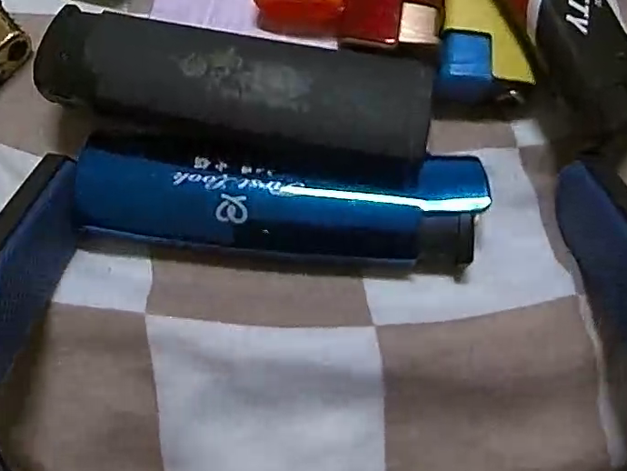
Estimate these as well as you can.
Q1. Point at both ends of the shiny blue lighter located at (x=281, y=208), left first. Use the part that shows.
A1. (x=73, y=177) and (x=491, y=219)

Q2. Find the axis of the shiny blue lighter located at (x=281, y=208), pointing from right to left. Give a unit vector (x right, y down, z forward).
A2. (-1.00, -0.09, 0.04)

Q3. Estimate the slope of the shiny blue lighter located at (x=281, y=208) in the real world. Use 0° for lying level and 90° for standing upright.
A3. 1°

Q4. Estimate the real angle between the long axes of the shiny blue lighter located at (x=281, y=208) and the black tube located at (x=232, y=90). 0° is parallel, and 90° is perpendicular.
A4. 5°

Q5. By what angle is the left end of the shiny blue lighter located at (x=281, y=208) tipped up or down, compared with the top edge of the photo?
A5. 6° up

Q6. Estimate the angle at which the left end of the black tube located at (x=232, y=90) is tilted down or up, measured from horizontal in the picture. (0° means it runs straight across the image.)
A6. 10° up

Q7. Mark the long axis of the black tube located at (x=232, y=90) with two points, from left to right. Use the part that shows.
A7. (x=35, y=51) and (x=432, y=121)

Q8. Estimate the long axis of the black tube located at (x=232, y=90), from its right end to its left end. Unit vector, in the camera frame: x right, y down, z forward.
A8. (-0.98, -0.17, 0.06)

